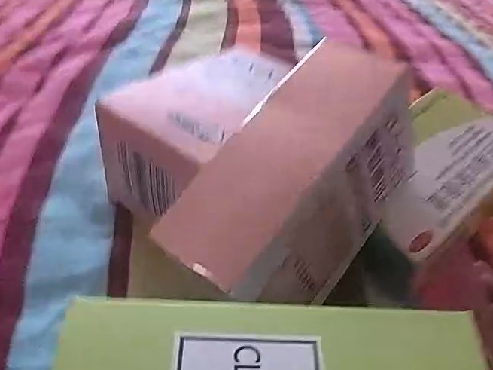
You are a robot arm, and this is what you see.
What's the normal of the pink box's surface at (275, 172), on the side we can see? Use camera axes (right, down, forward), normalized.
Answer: x=-0.26, y=-0.56, z=-0.79
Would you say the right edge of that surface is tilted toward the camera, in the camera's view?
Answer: Yes.
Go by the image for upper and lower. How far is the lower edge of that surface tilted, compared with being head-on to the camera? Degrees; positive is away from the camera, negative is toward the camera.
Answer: -36
